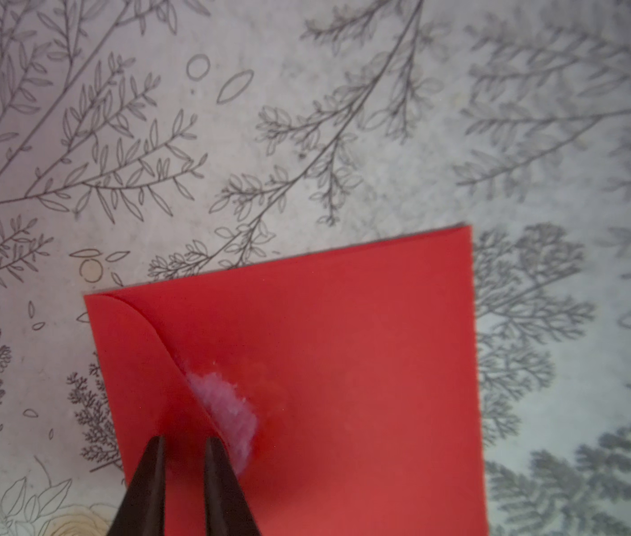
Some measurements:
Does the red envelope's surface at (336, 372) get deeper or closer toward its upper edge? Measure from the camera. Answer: Closer
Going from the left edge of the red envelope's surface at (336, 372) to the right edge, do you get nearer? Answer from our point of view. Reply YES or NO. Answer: NO
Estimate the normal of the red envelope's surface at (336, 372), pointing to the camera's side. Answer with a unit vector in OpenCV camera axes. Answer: (0.29, 0.14, -0.95)
